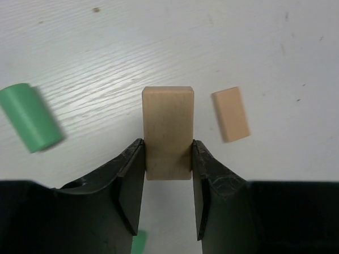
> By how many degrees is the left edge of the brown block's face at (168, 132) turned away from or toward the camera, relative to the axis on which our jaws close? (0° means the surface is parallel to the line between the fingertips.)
1° toward the camera
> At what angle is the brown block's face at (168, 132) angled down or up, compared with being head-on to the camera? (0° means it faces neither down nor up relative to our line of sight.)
20° down
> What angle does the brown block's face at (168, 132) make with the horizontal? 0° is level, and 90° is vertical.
20°
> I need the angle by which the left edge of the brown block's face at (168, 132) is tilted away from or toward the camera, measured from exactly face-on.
2° away from the camera
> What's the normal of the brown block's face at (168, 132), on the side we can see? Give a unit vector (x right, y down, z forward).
x=-0.02, y=0.31, z=-0.95
